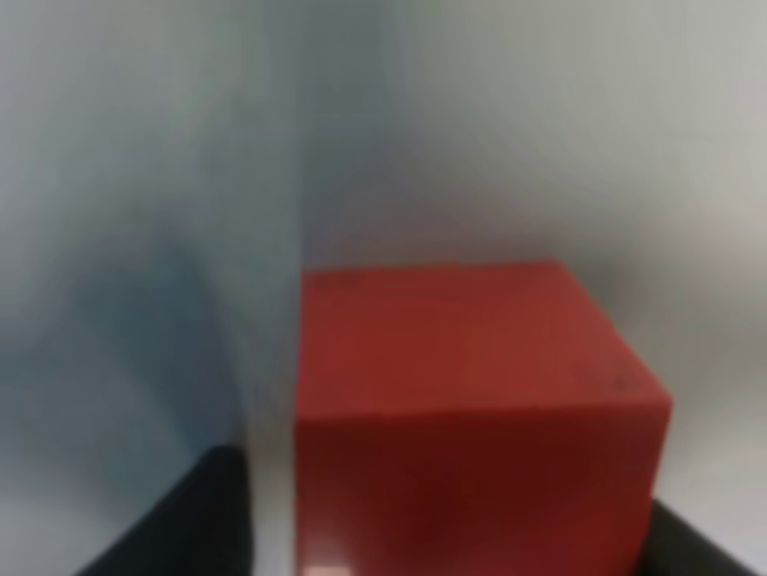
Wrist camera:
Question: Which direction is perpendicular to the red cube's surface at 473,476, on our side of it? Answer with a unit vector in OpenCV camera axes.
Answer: (0.08, 0.36, -0.93)

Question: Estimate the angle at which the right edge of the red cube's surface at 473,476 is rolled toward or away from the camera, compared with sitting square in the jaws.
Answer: 5° away

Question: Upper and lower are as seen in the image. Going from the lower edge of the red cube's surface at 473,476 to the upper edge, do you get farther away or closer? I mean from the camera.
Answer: Closer

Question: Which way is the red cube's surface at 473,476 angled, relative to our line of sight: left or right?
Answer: Right

